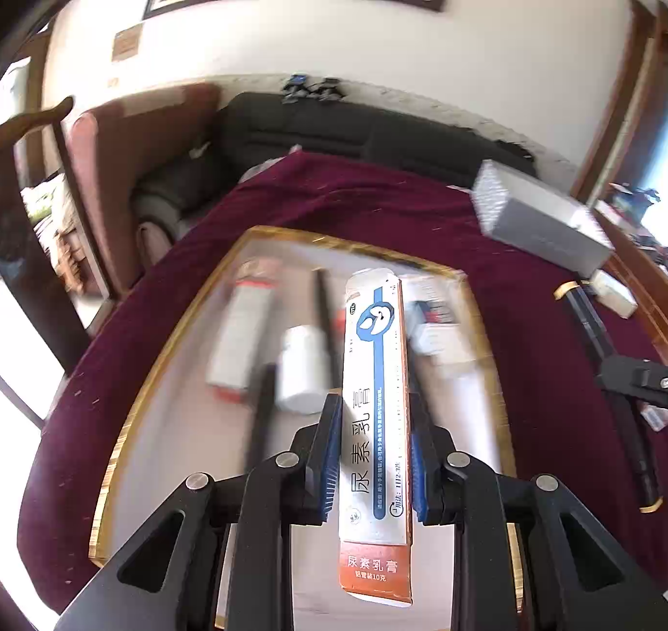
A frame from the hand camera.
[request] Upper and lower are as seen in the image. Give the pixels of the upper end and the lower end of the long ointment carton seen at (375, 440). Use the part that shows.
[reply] (373, 268) and (375, 607)
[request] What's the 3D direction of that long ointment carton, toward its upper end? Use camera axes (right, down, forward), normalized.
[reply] [0.06, -0.85, 0.52]
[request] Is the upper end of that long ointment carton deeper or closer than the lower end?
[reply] Deeper.
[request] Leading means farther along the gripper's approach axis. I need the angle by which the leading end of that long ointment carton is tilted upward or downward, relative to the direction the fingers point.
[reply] 45 degrees up.
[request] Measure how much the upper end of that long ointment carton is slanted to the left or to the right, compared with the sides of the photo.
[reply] 0 degrees.
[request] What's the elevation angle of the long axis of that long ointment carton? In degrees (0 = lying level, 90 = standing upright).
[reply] 14 degrees.
